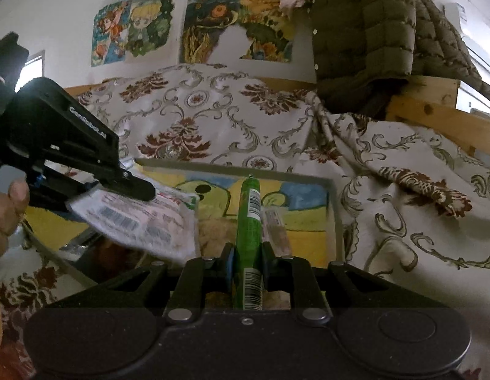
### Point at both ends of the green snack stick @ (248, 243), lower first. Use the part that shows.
(245, 309) and (251, 176)

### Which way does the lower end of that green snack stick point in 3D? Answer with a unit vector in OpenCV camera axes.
(-0.05, 0.61, -0.79)

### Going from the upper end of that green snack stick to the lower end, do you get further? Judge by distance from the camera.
No.

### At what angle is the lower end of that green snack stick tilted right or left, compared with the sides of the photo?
3 deg left.

